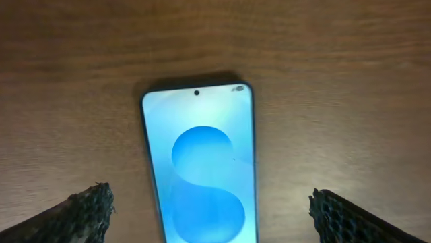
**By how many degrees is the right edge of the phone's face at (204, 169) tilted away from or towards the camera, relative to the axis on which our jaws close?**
away by 5 degrees

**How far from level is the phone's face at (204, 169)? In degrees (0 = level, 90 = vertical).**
1 degree

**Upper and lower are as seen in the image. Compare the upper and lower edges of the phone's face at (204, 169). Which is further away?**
lower

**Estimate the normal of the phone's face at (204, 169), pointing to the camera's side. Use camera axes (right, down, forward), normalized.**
[0.09, 0.26, -0.96]

